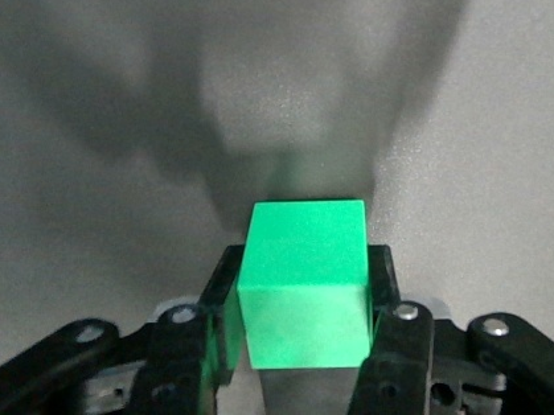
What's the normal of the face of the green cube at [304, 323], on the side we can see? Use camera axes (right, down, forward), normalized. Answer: [-0.11, 0.54, -0.84]
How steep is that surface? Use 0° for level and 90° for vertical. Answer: 8°
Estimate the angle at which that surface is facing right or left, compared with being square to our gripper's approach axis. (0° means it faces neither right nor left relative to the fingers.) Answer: 0°
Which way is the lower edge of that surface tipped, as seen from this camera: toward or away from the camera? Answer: Away
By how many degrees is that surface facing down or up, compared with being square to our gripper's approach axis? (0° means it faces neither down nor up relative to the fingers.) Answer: 16° down
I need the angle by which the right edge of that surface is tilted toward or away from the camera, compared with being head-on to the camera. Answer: 4° toward
